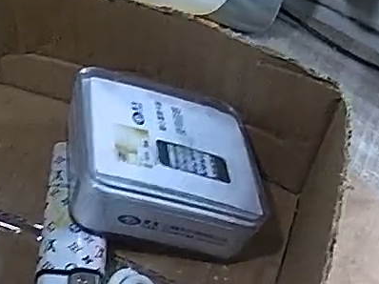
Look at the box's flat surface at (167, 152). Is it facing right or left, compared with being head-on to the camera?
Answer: right
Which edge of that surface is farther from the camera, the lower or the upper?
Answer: upper
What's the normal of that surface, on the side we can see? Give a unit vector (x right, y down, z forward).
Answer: (0.36, -0.72, -0.59)
